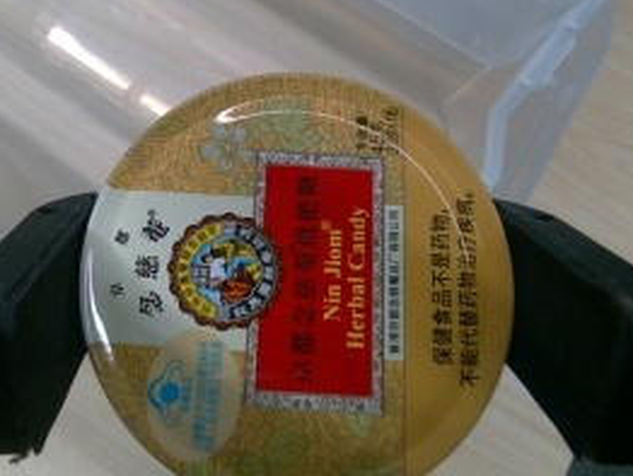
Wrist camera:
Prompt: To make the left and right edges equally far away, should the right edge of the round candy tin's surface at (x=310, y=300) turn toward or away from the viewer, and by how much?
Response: Turn it 8 degrees toward the viewer

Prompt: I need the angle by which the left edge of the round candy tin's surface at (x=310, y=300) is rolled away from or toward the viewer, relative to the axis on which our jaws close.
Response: 1 degree away from the viewer

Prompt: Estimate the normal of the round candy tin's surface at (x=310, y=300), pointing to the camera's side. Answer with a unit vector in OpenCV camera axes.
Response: x=0.14, y=-0.06, z=-0.99

